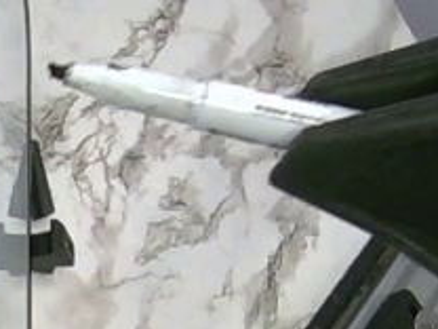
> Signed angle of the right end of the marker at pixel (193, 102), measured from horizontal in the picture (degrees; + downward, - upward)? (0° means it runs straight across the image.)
12
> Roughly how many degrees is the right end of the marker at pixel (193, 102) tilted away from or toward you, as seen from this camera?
0 degrees
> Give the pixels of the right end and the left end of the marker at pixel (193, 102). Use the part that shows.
(348, 135) and (48, 72)
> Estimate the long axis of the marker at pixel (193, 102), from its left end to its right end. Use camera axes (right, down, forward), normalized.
x=0.96, y=0.27, z=0.04
